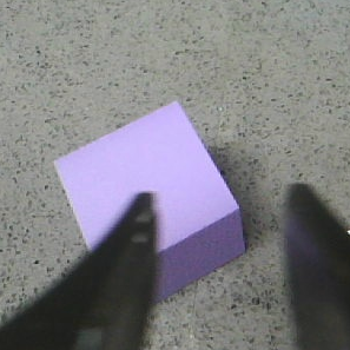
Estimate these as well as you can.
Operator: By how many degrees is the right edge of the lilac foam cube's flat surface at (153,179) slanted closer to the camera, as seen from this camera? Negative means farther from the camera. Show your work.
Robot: Normal (right, down, forward): x=-0.13, y=-0.39, z=-0.91
Result: 10
